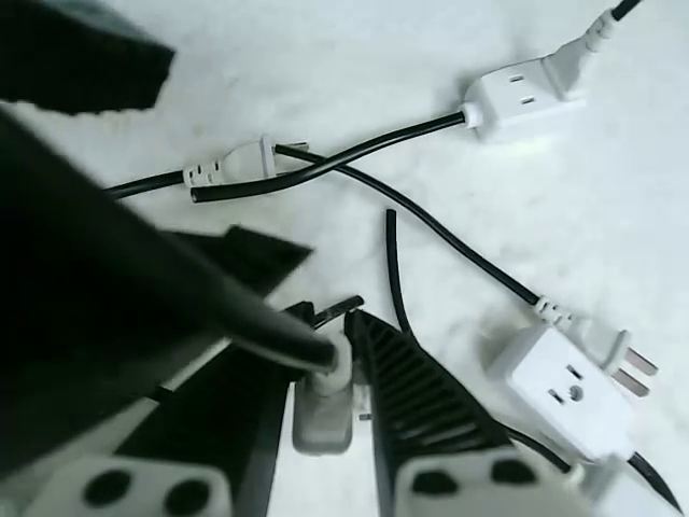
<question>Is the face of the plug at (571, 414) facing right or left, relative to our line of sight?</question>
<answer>Right</answer>
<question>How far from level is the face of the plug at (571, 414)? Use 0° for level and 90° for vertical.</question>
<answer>1 deg</answer>
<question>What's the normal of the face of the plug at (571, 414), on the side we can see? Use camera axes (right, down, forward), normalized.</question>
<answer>[0.11, -0.25, -0.96]</answer>
